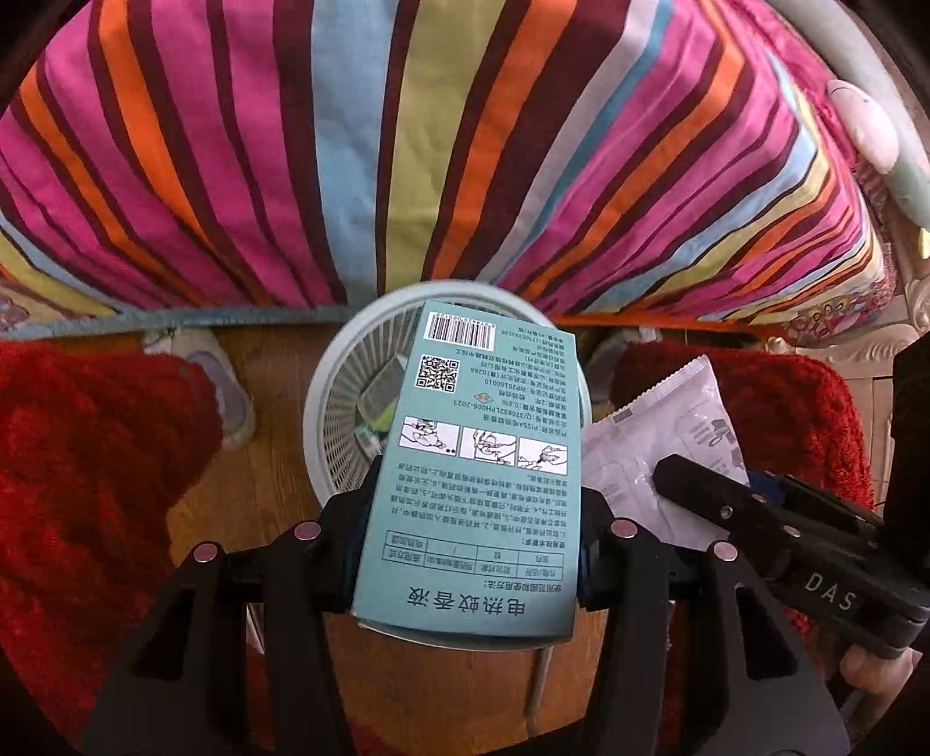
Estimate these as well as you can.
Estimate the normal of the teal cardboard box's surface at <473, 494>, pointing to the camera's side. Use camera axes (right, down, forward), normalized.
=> (0.19, -0.52, -0.83)
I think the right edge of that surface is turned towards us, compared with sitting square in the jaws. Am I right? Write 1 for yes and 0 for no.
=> 0
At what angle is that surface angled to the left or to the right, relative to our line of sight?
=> 13 degrees to the right.
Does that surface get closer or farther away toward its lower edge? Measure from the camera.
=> Closer.
